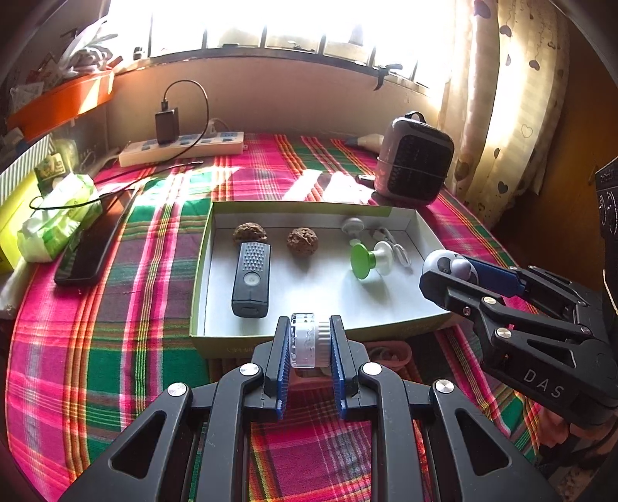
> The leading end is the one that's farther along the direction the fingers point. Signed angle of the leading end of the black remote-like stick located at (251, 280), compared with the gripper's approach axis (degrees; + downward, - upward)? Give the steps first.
Ends: upper (255, 242); lower (248, 317)
Axis, lower to upper (right, down, forward): x=-0.07, y=-0.72, z=0.69
Fingers: x=-0.01, y=-0.22, z=0.98
Result: -34
